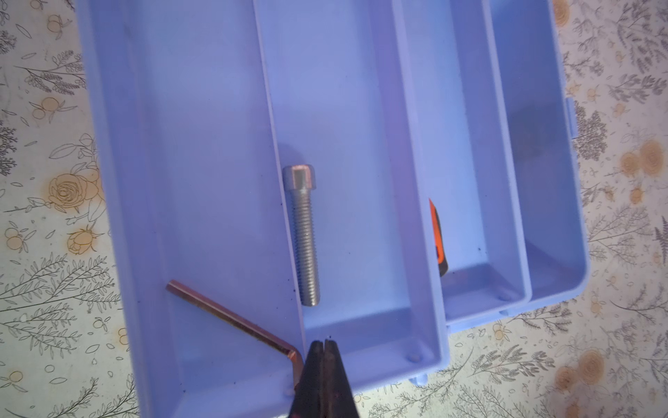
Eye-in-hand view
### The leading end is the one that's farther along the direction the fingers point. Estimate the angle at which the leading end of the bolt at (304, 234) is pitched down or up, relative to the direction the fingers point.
Up by 67°

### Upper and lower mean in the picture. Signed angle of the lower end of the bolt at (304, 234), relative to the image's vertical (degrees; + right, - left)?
4

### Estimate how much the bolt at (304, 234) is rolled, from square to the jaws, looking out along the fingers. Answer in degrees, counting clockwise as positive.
-5

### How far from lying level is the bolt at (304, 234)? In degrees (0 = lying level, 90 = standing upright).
5°

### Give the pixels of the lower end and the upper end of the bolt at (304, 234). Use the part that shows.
(310, 306) and (299, 164)

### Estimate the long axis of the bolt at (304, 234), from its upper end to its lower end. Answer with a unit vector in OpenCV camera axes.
[0.08, 1.00, 0.04]

